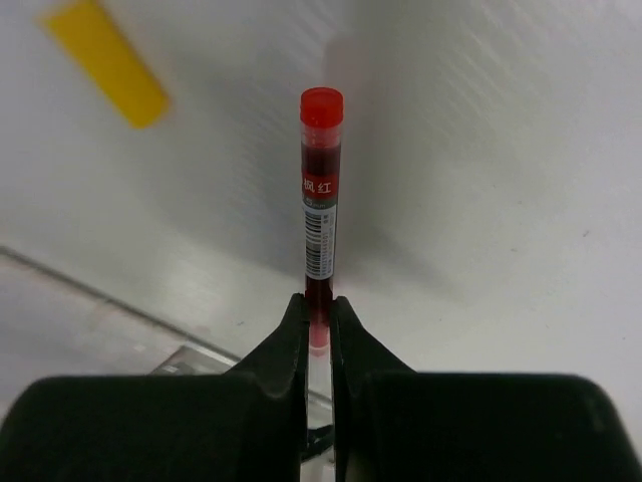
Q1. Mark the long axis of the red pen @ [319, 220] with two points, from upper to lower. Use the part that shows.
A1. [321, 87] and [317, 348]

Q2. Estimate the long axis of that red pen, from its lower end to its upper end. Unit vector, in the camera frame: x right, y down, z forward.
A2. x=0.01, y=-0.67, z=-0.75

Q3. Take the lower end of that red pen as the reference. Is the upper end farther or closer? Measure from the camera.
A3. Closer.

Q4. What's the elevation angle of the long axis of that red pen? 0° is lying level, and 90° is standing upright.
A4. 0 degrees.

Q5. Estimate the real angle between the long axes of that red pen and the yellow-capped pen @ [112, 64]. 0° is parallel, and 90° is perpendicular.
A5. 27 degrees.

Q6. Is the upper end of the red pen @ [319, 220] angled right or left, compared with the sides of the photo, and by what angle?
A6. 1 degree right.

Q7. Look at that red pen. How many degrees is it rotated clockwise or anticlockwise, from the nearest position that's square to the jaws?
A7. 1 degree clockwise.

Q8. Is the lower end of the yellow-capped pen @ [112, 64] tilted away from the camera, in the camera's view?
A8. Yes.

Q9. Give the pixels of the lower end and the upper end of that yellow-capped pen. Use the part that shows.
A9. [159, 116] and [54, 0]

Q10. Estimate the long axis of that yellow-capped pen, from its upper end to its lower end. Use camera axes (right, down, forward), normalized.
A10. x=0.45, y=0.59, z=0.67

